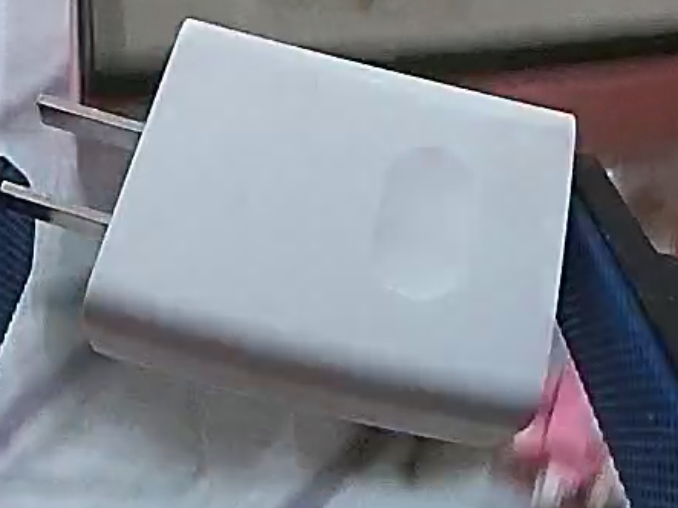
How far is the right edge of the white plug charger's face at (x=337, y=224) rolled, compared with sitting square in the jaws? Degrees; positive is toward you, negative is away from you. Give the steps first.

Normal (right, down, forward): (0.13, -0.32, -0.94)
Line between the fingertips: (1.00, -0.01, 0.08)
Result: -3

